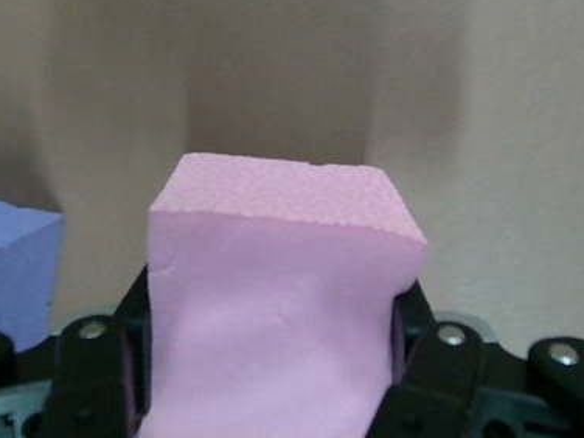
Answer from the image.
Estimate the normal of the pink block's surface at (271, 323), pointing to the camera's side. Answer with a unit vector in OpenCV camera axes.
[0.03, 0.31, -0.95]

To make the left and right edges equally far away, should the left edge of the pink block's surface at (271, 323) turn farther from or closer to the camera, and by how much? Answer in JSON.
{"turn": "none", "degrees": 0}

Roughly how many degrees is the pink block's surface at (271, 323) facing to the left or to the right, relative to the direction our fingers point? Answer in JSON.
{"direction": "right", "degrees": 4}

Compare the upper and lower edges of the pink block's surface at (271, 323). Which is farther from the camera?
lower

